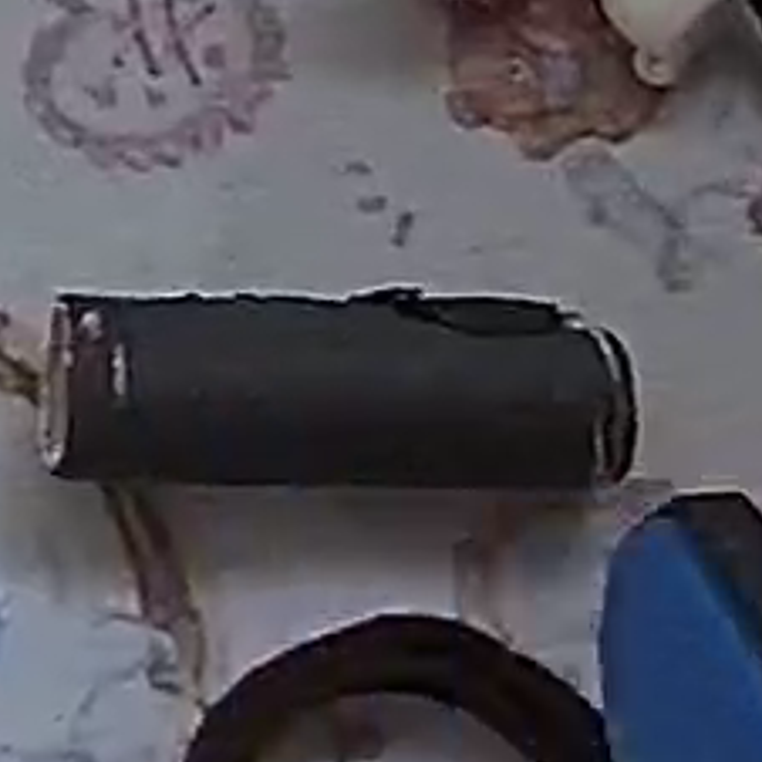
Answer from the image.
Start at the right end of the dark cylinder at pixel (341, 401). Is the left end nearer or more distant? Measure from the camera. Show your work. Ends: left (44, 398); right (638, 397)
Axis, right to left (right, down, forward): [-0.97, -0.01, -0.25]
Result: Nearer
